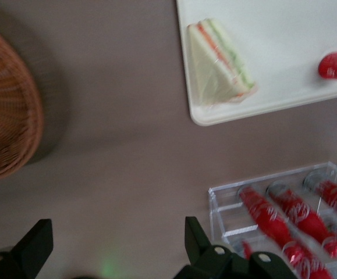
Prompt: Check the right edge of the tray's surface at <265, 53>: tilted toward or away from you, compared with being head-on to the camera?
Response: away from me

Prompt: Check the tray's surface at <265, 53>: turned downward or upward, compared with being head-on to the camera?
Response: downward

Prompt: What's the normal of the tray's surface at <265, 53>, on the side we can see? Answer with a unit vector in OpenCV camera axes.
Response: [0.18, 0.43, -0.88]

